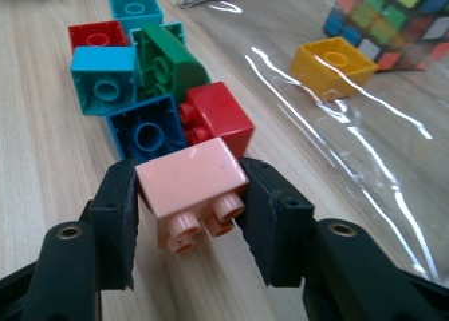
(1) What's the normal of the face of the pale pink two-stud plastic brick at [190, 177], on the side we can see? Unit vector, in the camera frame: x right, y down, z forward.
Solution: x=0.21, y=-0.53, z=-0.82
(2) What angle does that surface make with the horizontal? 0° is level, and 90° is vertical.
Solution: 3 degrees.
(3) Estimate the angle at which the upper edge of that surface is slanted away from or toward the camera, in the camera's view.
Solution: Away by 29 degrees.
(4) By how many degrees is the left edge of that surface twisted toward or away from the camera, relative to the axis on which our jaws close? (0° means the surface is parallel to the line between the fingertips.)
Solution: Toward by 2 degrees.
